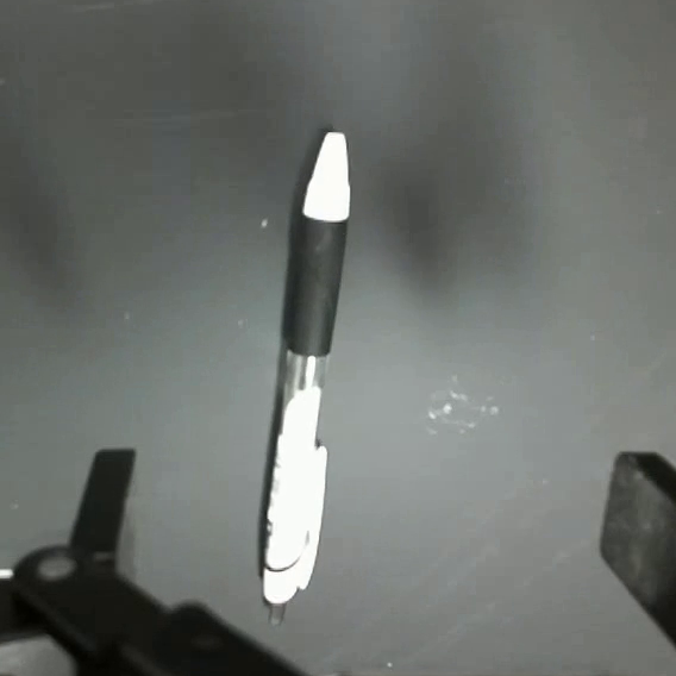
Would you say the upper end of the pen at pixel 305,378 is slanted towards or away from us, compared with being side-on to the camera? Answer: towards
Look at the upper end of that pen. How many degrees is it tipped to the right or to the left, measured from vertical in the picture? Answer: right by 5 degrees
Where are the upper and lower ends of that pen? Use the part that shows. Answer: 325,131 and 285,624
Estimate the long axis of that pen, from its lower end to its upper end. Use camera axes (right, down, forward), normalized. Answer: (0.09, -0.93, -0.37)
